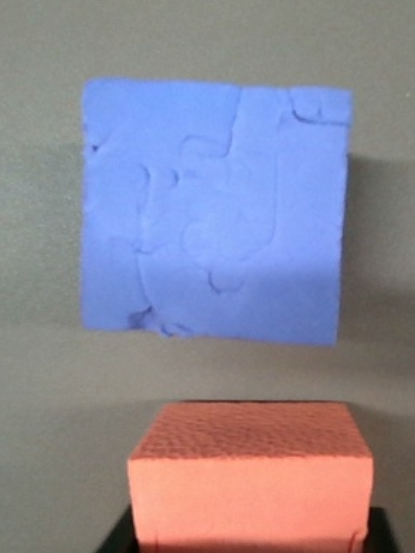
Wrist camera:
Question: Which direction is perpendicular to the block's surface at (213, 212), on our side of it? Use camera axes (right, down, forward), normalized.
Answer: (-0.16, 0.02, -0.99)

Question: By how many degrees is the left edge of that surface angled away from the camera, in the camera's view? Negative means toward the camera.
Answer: 9

